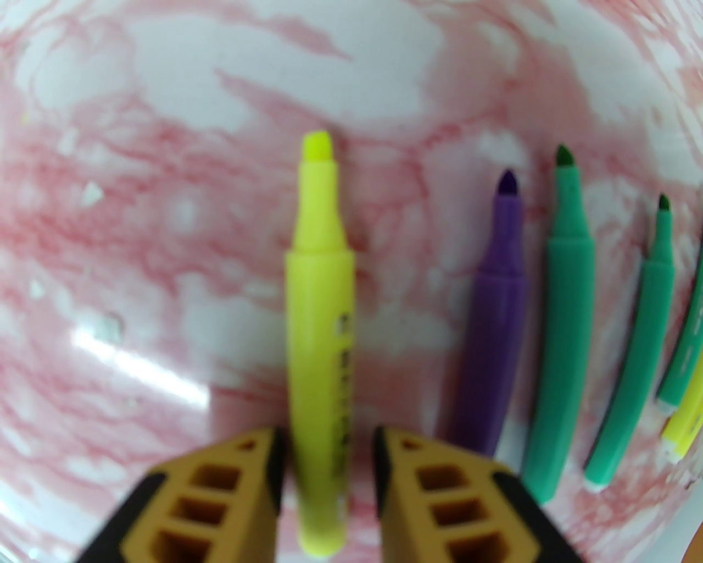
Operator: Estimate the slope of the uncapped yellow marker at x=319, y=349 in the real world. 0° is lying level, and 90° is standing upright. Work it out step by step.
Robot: Ends: upper x=318, y=131; lower x=323, y=558
Axis, lower to upper (right, down, forward): (0.00, -0.99, -0.12)
Up: (0.13, 0.17, -0.98)
Result: 2 deg.
